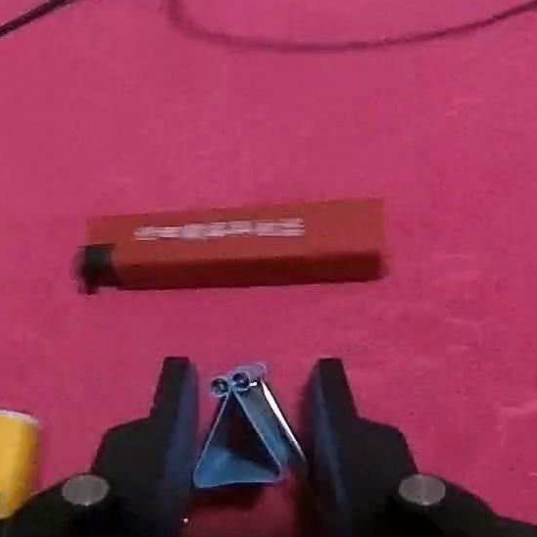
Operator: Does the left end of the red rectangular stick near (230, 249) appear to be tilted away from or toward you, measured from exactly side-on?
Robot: Away.
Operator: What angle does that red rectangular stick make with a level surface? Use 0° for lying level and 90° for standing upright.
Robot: 1°.
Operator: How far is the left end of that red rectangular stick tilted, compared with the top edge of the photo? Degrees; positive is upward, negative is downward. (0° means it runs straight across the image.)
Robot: -3
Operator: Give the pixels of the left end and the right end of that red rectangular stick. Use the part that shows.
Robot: (74, 255) and (386, 240)
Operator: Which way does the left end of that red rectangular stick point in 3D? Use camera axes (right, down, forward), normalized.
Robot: (-0.99, 0.04, 0.14)
